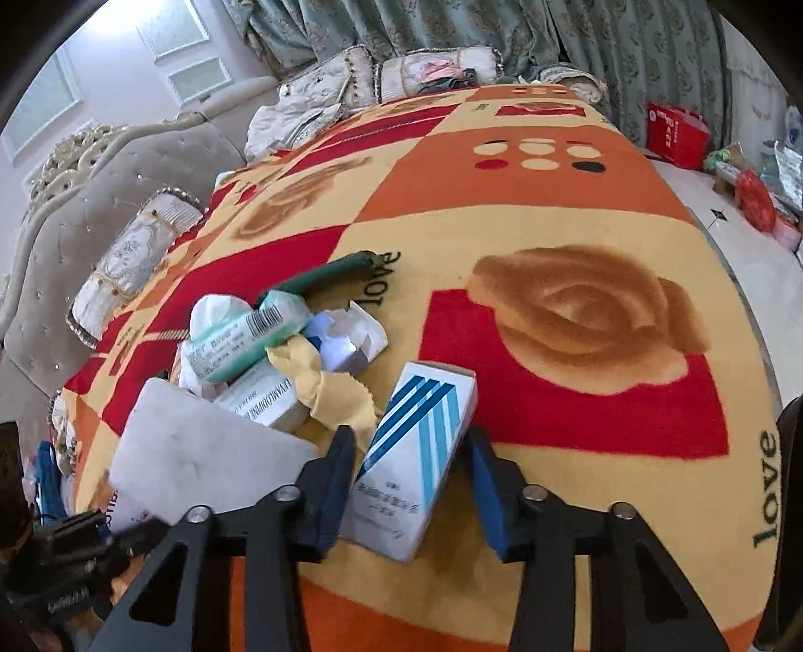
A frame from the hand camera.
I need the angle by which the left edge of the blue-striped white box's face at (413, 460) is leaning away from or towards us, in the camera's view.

away by 10°

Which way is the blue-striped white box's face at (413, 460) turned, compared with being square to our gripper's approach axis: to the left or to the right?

left

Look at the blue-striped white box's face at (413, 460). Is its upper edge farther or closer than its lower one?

farther

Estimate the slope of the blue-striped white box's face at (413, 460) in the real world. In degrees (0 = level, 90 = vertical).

9°

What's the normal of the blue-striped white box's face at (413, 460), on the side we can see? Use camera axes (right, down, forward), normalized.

(-0.20, -0.54, -0.81)

